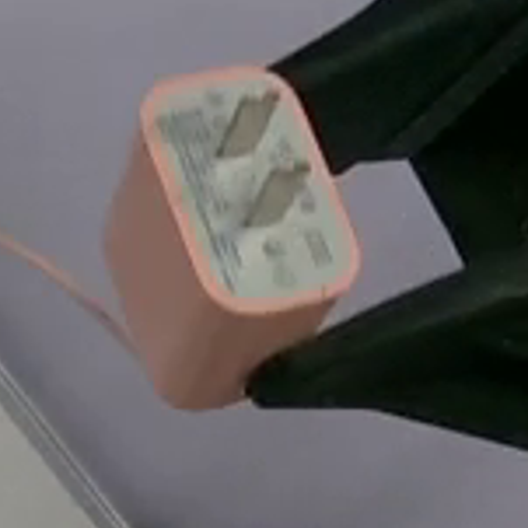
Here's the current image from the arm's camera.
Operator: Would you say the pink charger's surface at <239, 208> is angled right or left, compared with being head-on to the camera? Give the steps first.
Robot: Normal (right, down, forward): x=0.16, y=-0.36, z=-0.92
Result: Right.
